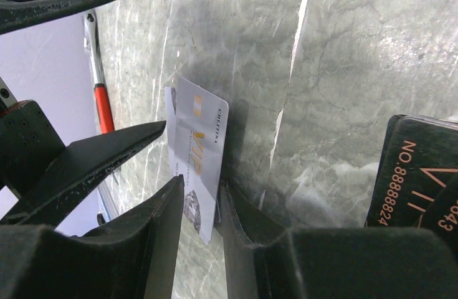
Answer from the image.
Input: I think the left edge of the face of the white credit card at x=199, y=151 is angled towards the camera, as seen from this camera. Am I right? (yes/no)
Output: no
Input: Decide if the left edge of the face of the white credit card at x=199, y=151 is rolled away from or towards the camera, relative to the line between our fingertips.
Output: away
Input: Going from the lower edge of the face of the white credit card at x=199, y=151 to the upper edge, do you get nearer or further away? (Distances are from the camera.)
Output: nearer
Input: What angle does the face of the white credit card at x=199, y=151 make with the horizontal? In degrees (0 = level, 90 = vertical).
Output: 2°
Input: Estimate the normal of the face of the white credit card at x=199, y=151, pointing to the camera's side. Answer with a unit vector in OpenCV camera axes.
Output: x=-0.81, y=0.18, z=-0.56
